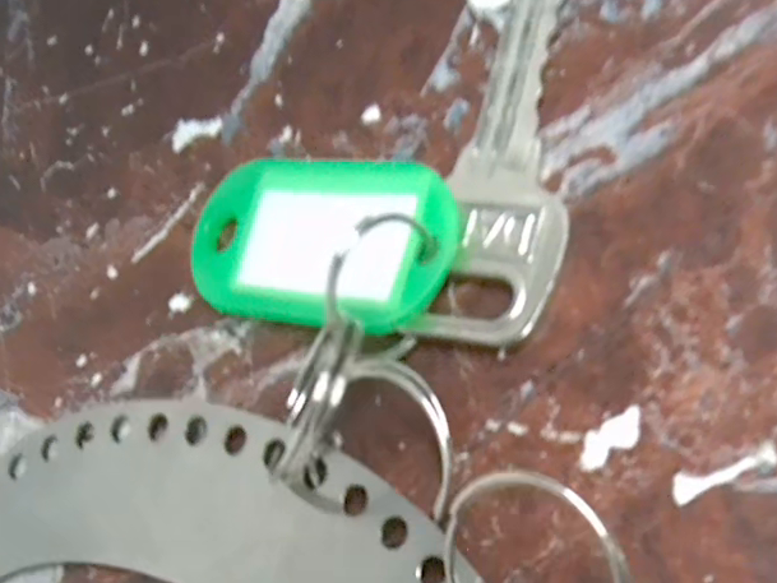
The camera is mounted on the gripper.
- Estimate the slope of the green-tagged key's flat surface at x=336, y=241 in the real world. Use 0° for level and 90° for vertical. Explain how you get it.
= Normal (right, down, forward): x=-0.50, y=-0.41, z=-0.76
Up: x=-0.48, y=-0.46, z=-0.75
Result: 3 degrees
